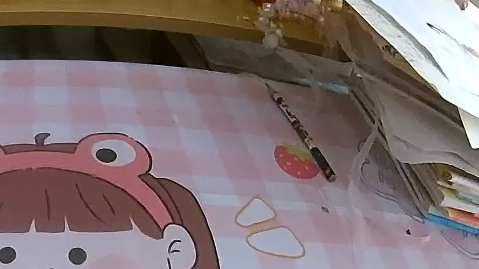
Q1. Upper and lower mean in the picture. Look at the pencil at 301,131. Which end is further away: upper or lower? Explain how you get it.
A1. Ends: lower 333,181; upper 266,84
Axis, upper to lower (right, down, forward): x=0.35, y=0.59, z=-0.73
Result: upper

